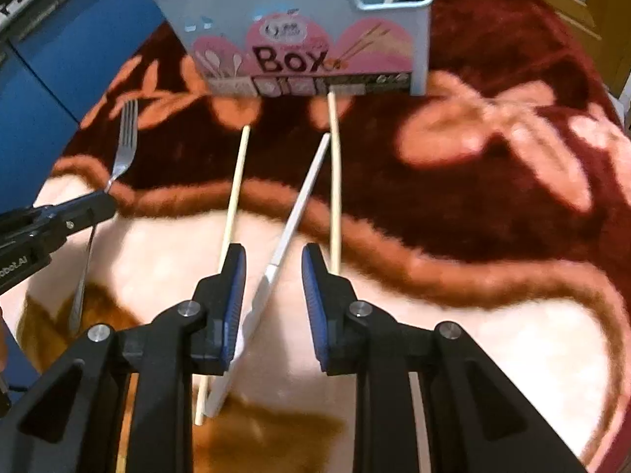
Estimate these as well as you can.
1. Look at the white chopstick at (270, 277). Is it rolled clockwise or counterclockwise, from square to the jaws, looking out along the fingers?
Clockwise
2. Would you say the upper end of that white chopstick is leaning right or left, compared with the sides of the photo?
Right
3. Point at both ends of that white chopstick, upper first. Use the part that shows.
(327, 133) and (207, 416)
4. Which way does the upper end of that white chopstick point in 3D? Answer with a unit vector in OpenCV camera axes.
[0.33, -0.91, 0.26]
